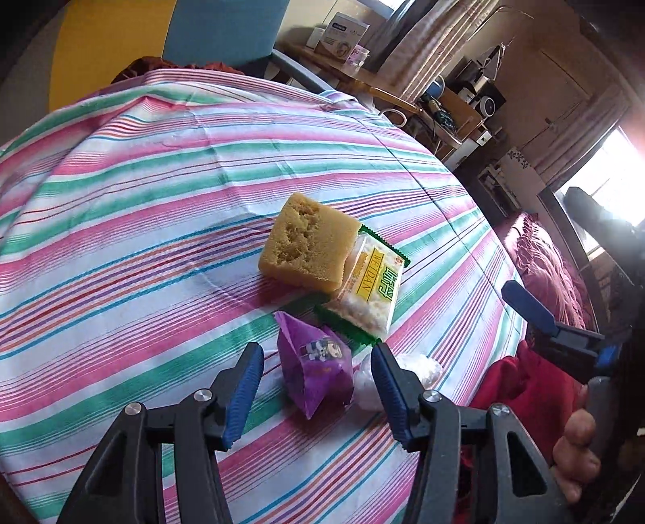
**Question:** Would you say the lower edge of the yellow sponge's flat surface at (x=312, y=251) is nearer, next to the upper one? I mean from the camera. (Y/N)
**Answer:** Y

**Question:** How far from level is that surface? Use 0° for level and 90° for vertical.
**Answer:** 13°

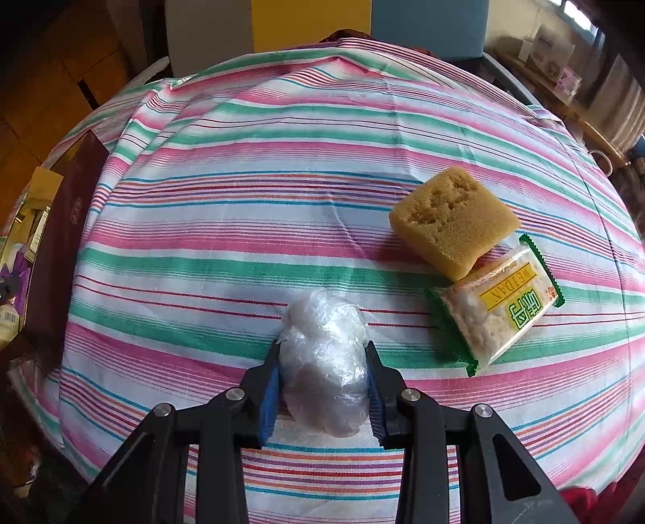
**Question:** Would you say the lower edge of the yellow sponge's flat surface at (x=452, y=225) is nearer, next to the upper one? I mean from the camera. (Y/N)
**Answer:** Y

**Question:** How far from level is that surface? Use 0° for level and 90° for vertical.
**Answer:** 14°

